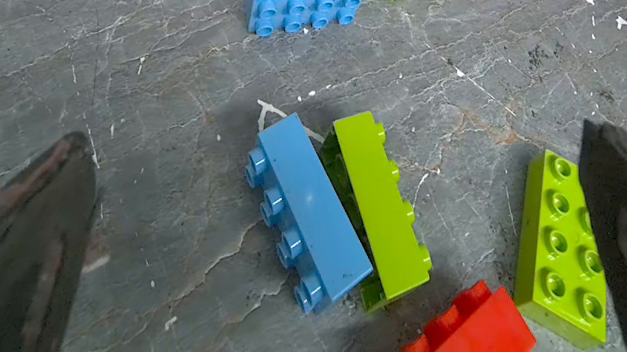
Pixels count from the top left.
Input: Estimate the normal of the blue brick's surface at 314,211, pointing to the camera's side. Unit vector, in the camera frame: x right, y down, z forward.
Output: x=0.15, y=-0.28, z=-0.95
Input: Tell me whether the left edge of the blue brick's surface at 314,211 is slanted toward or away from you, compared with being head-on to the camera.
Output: Toward
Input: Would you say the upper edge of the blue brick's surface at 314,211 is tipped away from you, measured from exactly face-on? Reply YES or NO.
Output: YES
